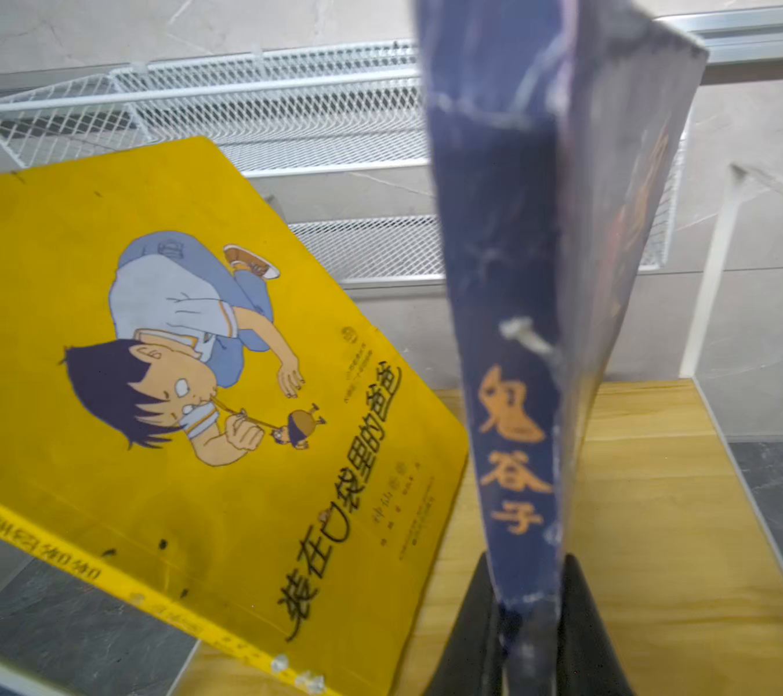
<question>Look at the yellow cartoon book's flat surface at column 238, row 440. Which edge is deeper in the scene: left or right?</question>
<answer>Right</answer>
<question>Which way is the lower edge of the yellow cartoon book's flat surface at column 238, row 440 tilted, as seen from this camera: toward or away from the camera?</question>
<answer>Toward</answer>
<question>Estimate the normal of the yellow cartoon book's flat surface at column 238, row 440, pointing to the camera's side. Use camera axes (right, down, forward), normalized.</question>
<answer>x=0.68, y=-0.35, z=-0.64</answer>
